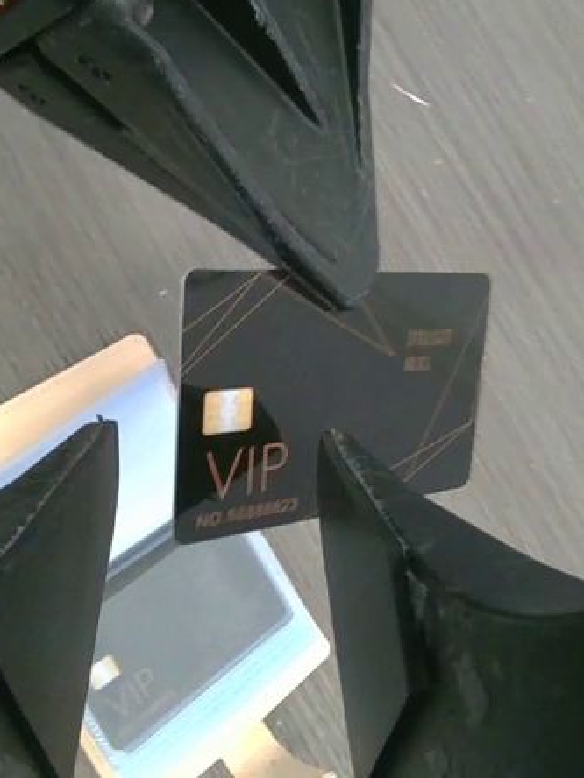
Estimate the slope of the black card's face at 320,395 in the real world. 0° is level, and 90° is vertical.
25°.
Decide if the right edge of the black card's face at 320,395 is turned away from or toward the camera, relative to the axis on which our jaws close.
Away from the camera.
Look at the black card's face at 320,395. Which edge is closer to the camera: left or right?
The left edge.
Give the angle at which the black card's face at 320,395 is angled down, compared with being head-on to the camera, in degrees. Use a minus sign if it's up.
14
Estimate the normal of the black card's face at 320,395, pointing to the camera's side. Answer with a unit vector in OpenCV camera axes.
x=0.59, y=0.18, z=-0.79
